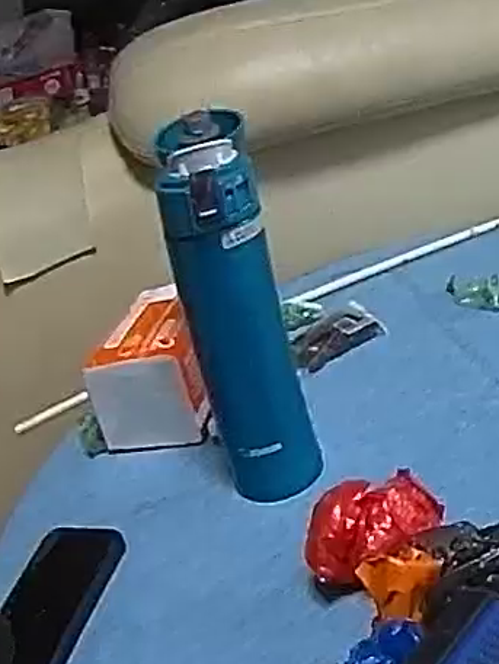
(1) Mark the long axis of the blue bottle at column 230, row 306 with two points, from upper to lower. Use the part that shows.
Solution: column 193, row 110 and column 287, row 497
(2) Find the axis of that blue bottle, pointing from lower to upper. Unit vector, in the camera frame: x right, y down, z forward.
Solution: x=-0.25, y=-0.89, z=-0.39
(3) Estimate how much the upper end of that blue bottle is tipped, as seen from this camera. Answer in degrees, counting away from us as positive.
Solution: -22
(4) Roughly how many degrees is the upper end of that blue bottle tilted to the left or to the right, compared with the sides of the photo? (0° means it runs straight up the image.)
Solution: 14° left
